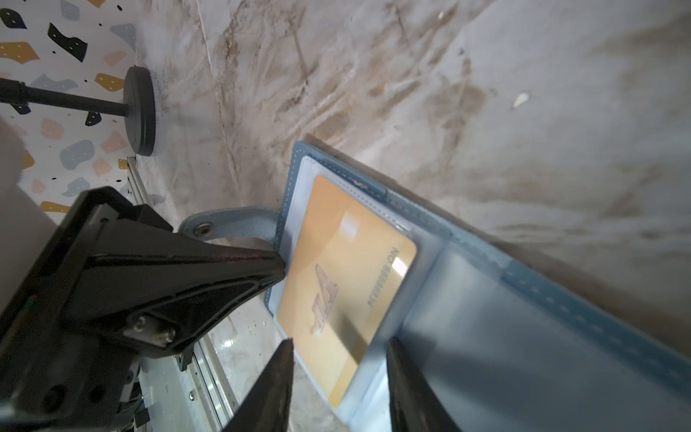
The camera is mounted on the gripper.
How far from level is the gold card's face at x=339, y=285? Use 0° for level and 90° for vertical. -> 1°
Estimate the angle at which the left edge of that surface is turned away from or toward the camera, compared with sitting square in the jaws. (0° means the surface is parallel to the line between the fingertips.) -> 42° away
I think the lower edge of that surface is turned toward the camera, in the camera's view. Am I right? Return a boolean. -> False
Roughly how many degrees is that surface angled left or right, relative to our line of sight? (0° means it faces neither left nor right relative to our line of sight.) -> 44° left
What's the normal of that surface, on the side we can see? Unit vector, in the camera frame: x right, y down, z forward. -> [-0.66, 0.08, -0.75]
